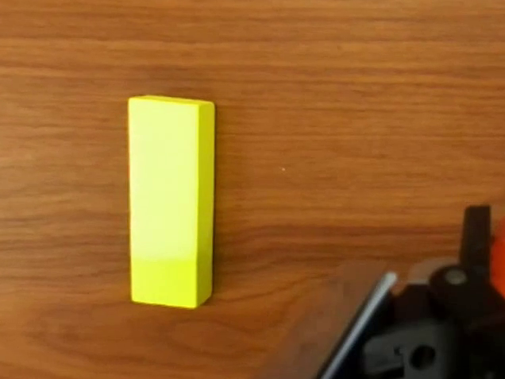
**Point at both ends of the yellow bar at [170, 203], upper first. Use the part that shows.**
[171, 97] and [169, 310]

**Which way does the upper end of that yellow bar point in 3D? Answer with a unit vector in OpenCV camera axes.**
x=0.03, y=-0.96, z=-0.27

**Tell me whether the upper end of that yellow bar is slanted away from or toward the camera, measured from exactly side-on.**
Toward.

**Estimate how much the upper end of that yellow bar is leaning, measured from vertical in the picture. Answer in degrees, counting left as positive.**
-1

